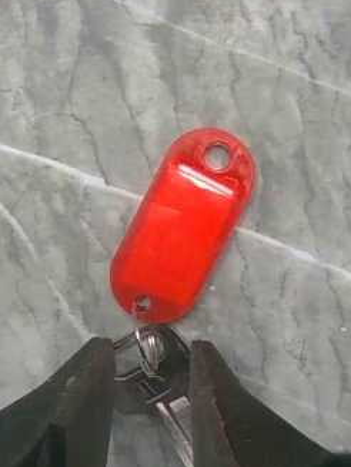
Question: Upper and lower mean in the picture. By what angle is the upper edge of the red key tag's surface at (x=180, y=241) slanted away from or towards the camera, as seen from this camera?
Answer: Towards by 4°.

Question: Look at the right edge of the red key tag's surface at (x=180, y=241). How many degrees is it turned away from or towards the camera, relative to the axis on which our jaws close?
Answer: Towards by 4°.

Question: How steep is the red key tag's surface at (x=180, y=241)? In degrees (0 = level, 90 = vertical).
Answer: 3°.

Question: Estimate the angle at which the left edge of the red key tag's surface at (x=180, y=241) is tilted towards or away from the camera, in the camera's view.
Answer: Away by 3°.

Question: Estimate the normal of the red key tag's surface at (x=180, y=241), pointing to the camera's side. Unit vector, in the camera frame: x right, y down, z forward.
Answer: (-0.07, 0.05, -1.00)

